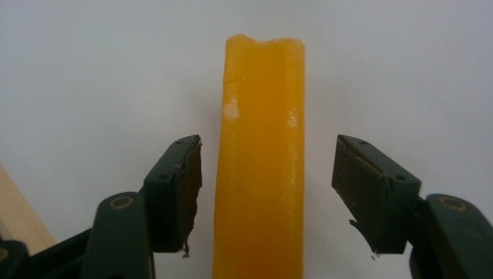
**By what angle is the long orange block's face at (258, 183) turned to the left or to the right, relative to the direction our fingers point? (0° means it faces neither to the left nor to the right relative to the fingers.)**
5 degrees to the left.

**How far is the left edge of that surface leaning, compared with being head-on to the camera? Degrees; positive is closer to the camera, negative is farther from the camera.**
-1

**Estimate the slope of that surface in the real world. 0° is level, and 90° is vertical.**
2 degrees.

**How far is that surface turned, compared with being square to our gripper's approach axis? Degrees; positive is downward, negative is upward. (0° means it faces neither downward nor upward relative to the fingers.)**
-26

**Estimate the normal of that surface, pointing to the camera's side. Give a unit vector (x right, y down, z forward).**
[-0.06, -0.14, -0.99]

